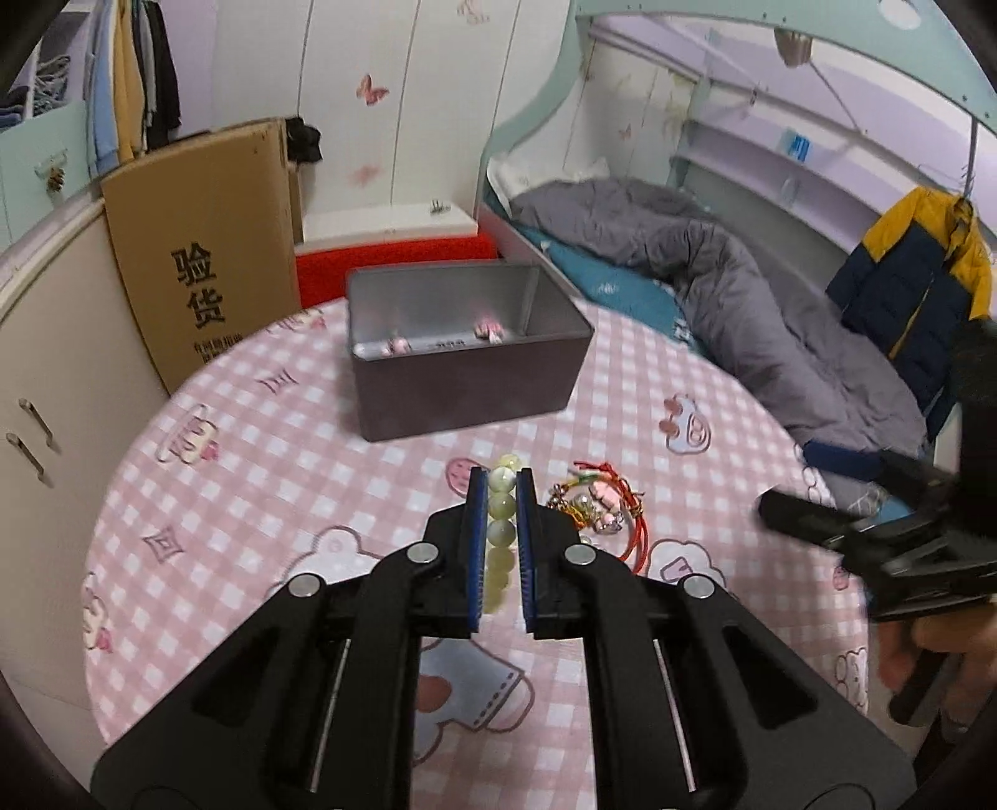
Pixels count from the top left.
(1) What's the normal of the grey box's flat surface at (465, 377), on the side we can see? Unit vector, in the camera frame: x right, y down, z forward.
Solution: [0.33, 0.72, -0.61]
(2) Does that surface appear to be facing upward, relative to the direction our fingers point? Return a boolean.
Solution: false
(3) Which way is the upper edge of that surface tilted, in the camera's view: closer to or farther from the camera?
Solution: closer
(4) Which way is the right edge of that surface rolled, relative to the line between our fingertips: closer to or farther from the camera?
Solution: farther
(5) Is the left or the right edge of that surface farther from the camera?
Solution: the right edge
